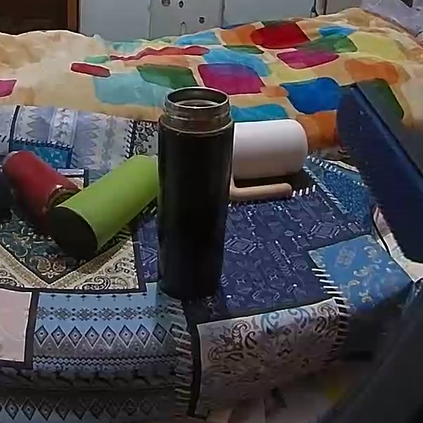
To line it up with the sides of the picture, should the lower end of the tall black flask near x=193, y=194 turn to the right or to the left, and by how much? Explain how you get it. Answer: Ends: lower x=184, y=298; upper x=200, y=87
Result: turn it 4 deg to the right
